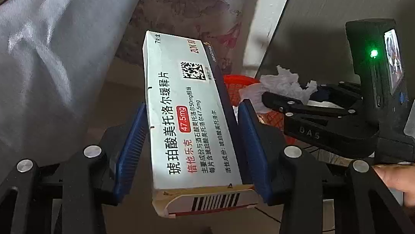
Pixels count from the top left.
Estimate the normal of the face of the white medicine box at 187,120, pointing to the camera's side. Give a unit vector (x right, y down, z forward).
x=0.28, y=-0.53, z=-0.80
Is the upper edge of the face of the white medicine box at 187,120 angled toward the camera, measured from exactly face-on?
no
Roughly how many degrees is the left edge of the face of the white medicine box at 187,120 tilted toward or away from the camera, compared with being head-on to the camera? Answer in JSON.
{"direction": "toward", "degrees": 15}
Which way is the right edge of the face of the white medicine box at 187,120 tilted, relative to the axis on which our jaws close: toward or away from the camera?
away
